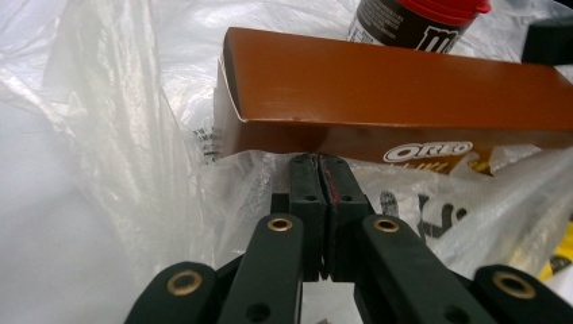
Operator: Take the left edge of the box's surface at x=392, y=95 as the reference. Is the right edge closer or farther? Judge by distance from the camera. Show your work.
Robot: Normal (right, down, forward): x=0.25, y=-0.53, z=-0.81
Result: Farther.
